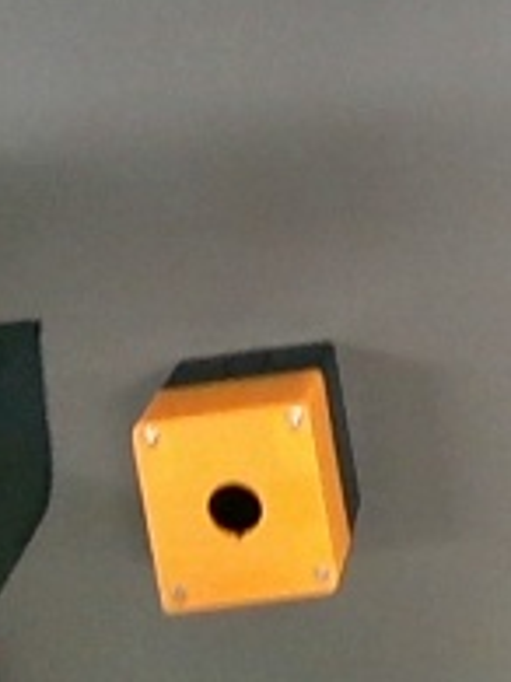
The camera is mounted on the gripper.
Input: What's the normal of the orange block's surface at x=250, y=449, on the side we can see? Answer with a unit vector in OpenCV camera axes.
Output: x=-0.22, y=0.37, z=-0.90
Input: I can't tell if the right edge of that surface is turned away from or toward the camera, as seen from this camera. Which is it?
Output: Toward the camera
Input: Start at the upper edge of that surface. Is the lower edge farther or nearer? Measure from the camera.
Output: Farther
